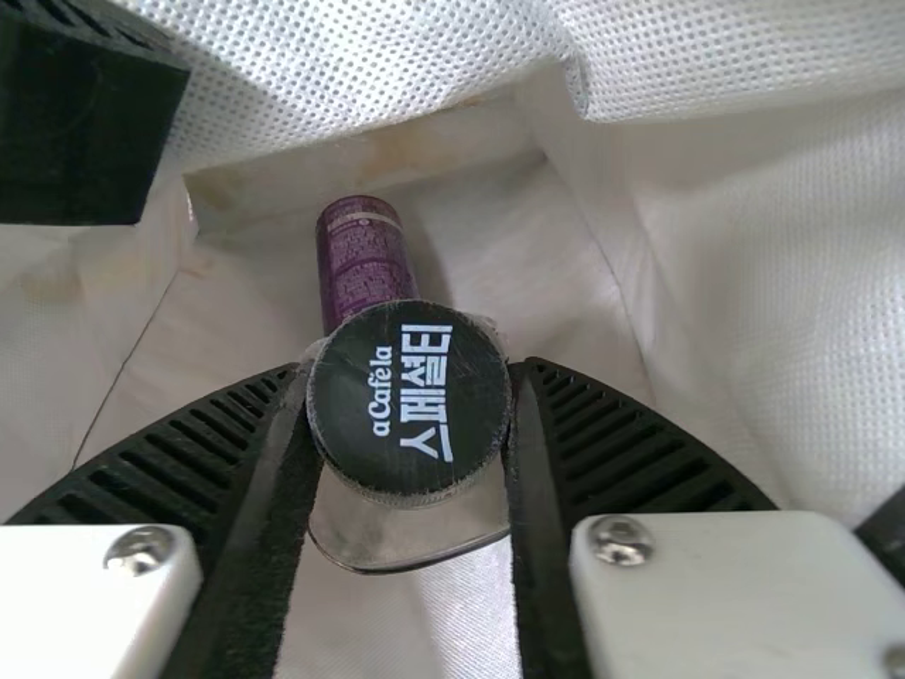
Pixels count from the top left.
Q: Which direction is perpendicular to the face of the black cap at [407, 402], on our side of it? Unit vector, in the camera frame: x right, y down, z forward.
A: (0.04, -0.15, -0.99)
